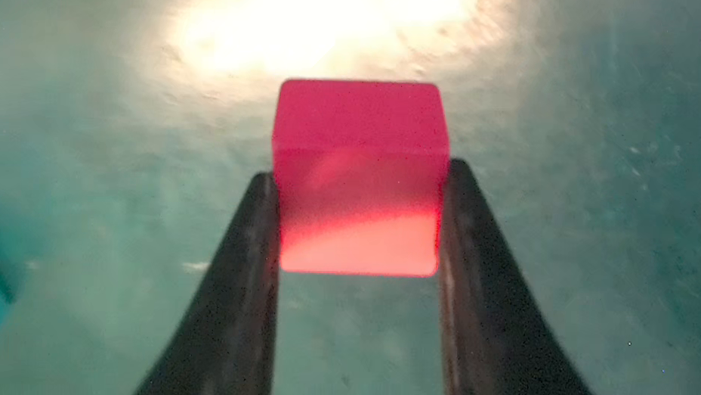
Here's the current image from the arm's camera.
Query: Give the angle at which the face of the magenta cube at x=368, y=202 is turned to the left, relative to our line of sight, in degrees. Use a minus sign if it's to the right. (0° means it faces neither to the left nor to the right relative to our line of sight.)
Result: -2
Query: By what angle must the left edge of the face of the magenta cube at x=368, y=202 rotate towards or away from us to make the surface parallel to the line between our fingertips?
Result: Turn it 1 degree towards us.
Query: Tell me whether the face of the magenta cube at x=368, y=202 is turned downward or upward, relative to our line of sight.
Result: Down.
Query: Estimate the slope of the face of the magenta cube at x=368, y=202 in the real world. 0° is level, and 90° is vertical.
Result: 6 degrees.
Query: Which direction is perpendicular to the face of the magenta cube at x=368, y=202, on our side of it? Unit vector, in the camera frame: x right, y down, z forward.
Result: x=0.00, y=0.74, z=-0.68
